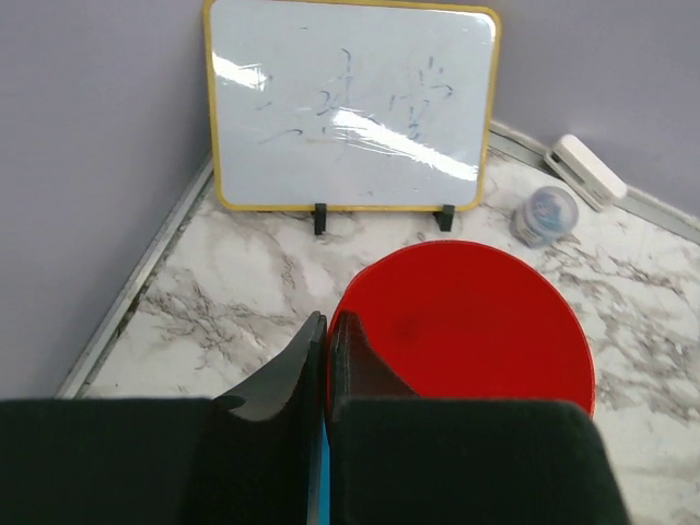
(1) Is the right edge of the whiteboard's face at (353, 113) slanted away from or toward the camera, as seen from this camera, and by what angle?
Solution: 6 deg away
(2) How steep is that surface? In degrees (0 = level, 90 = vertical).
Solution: 33 deg
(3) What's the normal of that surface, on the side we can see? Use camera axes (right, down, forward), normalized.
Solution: [0.10, 0.30, -0.95]
